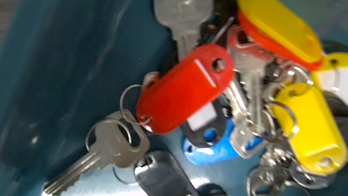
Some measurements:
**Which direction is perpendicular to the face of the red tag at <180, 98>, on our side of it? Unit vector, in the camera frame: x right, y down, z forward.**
(0.01, 0.28, -0.96)

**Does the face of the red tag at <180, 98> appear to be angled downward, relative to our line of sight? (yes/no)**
yes

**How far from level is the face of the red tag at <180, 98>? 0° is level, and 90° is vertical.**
17 degrees

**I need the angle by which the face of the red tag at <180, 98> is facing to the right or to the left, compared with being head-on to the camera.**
2 degrees to the right

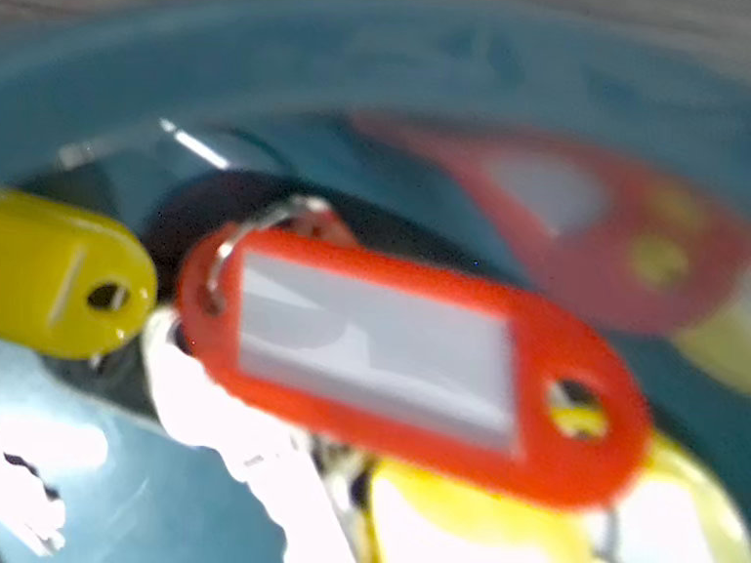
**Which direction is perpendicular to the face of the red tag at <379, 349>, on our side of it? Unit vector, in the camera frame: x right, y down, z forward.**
(0.56, 0.08, -0.83)

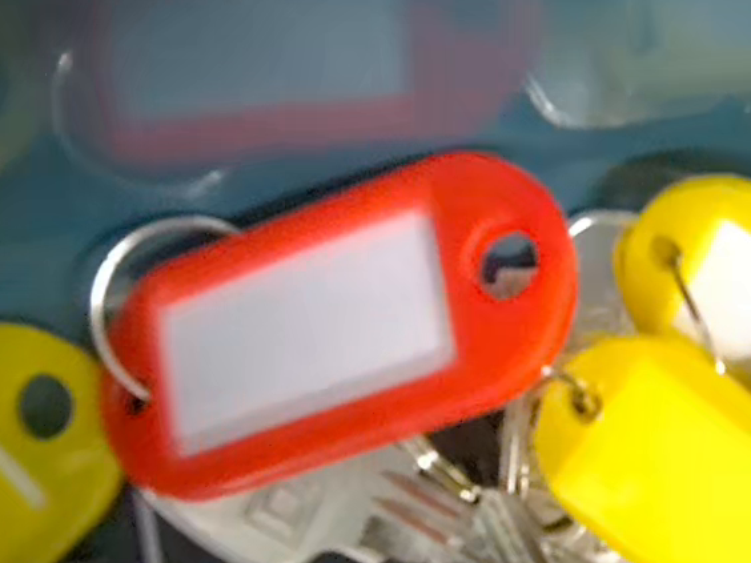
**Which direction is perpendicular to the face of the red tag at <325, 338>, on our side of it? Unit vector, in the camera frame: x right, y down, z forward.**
(-0.41, -0.11, -0.91)

